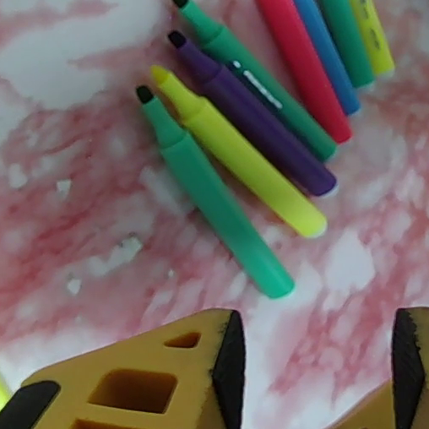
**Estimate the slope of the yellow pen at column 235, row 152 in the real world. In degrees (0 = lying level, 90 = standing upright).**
2 deg

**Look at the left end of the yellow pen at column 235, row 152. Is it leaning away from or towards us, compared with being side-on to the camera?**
towards us

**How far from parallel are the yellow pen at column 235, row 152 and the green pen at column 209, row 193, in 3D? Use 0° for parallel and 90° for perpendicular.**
13 deg

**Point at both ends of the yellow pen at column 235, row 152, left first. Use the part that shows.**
column 152, row 67 and column 322, row 233

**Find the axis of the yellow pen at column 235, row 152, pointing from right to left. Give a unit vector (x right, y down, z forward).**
x=-0.64, y=-0.55, z=-0.53

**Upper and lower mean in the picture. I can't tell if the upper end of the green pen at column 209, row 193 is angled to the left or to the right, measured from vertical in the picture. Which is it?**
to the left

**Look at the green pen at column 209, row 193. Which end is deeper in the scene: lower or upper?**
the lower end

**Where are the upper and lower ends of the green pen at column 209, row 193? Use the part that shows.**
column 138, row 86 and column 285, row 296

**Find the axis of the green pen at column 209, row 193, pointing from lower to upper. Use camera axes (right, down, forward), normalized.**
x=-0.52, y=-0.73, z=-0.45

